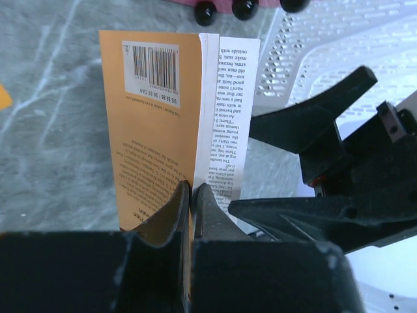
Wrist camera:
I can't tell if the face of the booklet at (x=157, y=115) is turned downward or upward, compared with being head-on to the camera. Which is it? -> down
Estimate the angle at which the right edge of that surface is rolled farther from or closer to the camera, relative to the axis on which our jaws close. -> closer by 41°
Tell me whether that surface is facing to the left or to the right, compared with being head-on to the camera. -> left
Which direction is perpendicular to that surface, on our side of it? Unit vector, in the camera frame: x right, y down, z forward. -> [-0.66, 0.25, -0.71]
